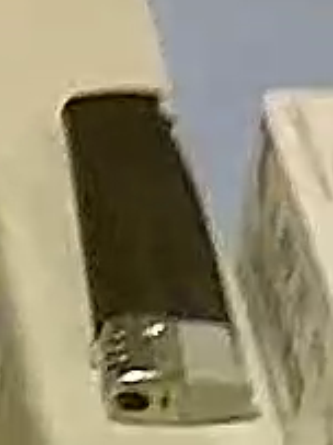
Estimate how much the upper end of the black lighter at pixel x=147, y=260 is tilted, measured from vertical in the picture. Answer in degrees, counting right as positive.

-11

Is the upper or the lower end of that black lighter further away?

Upper.

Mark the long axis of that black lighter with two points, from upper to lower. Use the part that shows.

x=113, y=86 and x=182, y=435

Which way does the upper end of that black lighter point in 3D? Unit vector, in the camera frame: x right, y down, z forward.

(-0.13, -0.63, 0.76)

